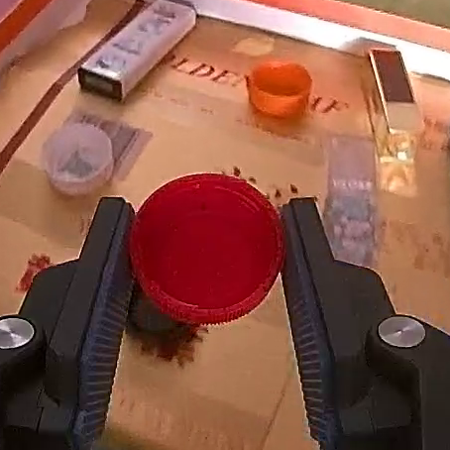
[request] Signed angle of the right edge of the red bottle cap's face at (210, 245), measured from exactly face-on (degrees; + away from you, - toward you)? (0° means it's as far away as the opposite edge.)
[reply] -2
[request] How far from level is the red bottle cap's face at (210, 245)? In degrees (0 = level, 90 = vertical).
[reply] 22°
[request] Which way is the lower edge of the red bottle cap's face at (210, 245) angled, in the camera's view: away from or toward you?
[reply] Toward
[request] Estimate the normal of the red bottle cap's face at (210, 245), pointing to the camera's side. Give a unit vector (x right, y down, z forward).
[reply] [-0.02, -0.19, -0.98]
